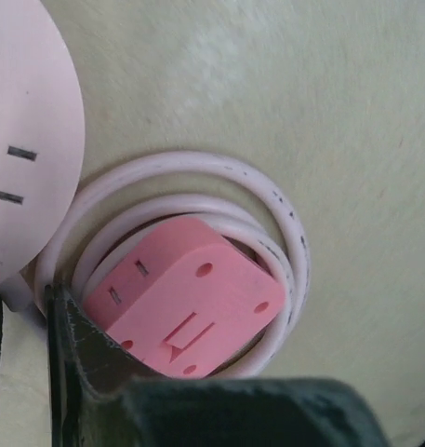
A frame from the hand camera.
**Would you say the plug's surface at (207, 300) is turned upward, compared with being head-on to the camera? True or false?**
False.

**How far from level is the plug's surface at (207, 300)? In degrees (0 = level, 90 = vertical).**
11 degrees.

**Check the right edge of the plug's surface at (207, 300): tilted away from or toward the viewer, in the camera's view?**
Away from the viewer.

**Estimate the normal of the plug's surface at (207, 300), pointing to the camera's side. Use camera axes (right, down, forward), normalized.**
x=0.50, y=0.49, z=-0.71

